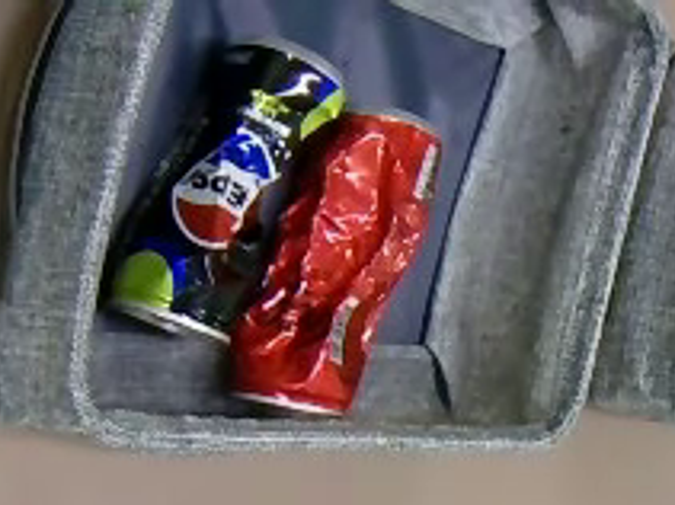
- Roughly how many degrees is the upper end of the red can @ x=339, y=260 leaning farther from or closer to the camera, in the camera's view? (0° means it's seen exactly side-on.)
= 8 deg farther
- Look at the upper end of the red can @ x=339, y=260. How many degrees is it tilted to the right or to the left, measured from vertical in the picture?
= 22 deg right
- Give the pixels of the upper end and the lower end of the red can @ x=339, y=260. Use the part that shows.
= x=403, y=113 and x=282, y=411
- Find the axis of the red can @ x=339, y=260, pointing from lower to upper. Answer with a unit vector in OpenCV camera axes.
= (0.35, -0.93, 0.14)
